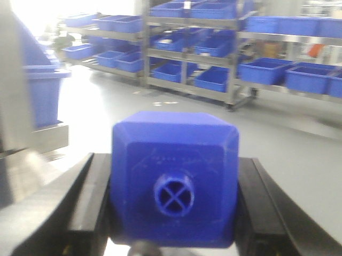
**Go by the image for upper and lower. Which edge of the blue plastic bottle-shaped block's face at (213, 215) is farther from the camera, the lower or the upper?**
The lower edge.

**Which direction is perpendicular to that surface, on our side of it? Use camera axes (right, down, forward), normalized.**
(0.00, 0.25, -0.97)

